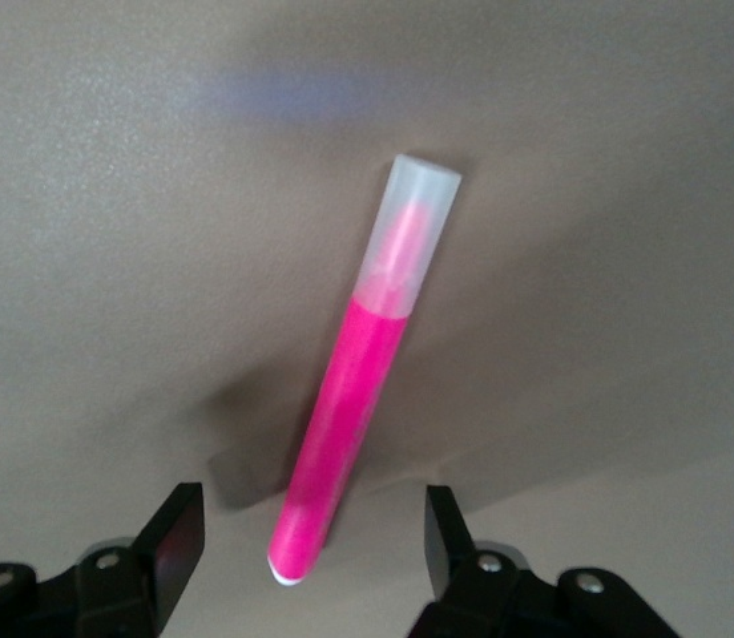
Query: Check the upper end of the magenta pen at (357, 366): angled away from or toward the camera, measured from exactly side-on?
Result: Toward.
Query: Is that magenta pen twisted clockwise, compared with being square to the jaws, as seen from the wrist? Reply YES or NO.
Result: YES
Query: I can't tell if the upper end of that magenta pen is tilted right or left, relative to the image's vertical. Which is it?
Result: Right.
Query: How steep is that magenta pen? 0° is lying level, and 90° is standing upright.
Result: 4 deg.
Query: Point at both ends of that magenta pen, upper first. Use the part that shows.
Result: (429, 162) and (281, 583)
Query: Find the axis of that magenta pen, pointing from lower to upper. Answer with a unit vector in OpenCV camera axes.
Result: (0.31, -0.90, -0.30)
